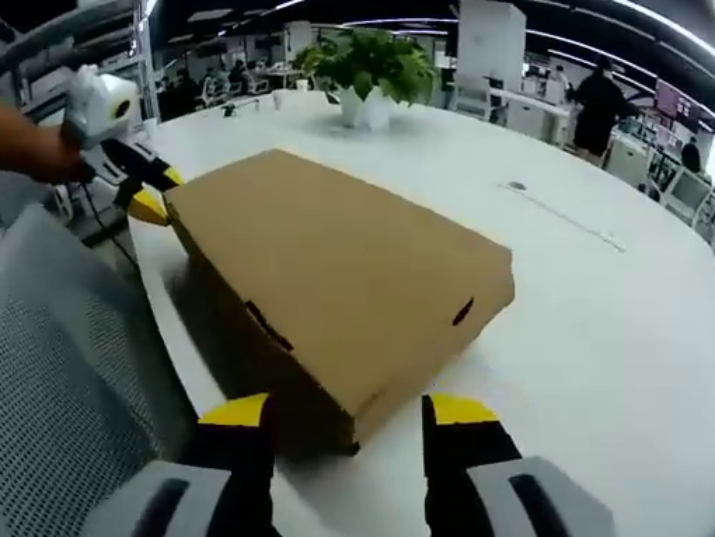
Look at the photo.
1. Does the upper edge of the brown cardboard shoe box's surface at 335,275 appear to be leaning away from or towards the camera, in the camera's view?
Away.
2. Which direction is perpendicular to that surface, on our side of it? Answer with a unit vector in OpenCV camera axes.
(-0.06, -0.75, -0.66)
